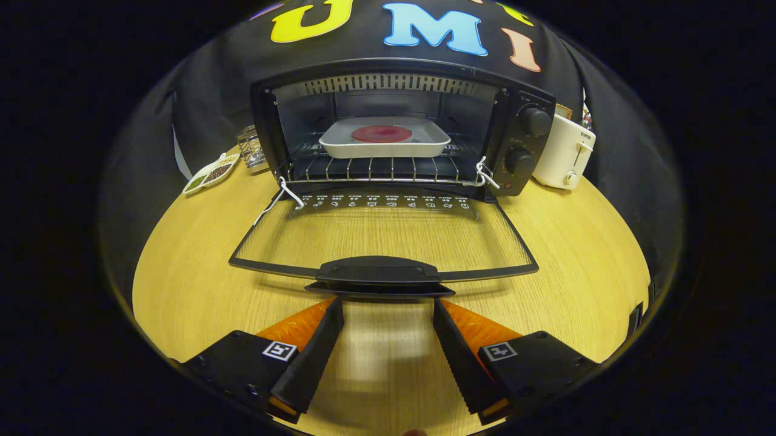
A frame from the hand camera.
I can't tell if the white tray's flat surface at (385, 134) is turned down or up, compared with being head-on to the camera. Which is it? Up.
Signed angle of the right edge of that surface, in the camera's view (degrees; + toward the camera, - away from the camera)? -4
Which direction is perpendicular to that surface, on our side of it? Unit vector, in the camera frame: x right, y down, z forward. (0.03, -0.64, -0.76)
